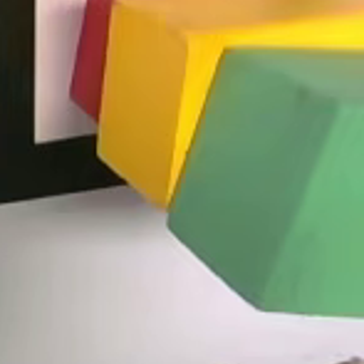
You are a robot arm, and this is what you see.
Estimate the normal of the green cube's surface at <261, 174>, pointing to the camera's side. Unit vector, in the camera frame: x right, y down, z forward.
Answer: [-0.87, 0.02, -0.50]
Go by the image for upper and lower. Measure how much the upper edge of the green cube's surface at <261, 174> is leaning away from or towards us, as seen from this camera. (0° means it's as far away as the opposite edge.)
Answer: Towards us by 1 degree.
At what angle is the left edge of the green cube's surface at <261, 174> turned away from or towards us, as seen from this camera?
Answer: Away from us by 57 degrees.
